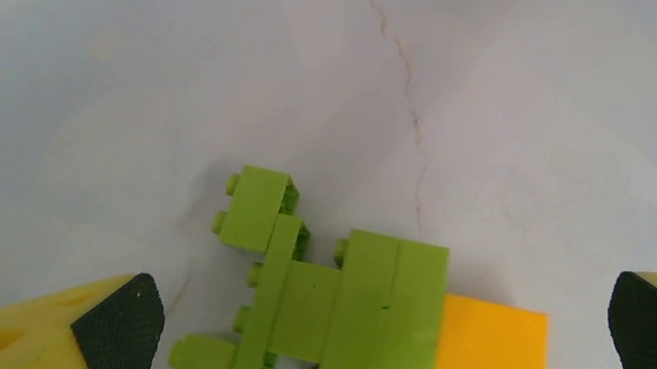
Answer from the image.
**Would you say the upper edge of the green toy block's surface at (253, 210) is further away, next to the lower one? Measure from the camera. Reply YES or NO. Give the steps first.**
Normal (right, down, forward): [-0.11, -0.28, -0.95]
Result: YES

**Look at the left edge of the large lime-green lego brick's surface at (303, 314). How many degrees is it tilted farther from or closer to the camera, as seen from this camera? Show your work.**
Normal (right, down, forward): [-0.07, -0.26, -0.96]
Result: Farther by 7°.

